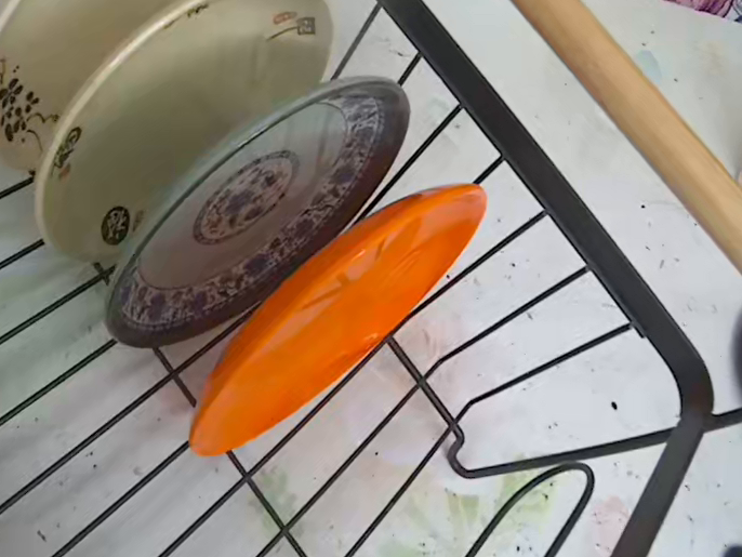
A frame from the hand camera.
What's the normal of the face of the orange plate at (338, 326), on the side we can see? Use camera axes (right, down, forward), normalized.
x=0.63, y=0.71, z=-0.33
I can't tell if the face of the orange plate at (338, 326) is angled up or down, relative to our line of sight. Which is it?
down
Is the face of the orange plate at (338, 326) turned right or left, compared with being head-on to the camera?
right
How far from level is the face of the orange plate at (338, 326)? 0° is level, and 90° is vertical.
74 degrees
